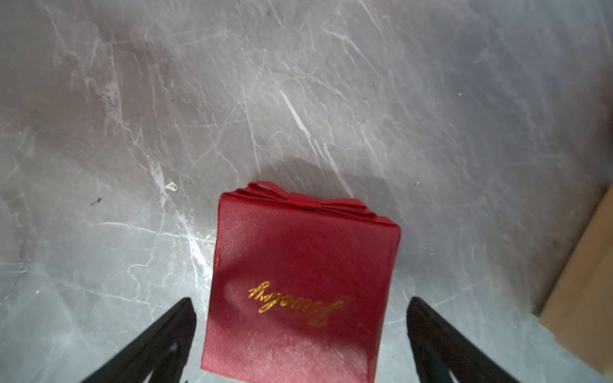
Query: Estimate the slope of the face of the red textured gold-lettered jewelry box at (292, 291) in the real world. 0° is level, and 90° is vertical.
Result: 3 degrees
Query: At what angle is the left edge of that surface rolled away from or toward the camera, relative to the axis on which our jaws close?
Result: 3 degrees away
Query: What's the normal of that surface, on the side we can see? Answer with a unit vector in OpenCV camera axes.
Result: x=-0.04, y=0.04, z=-1.00
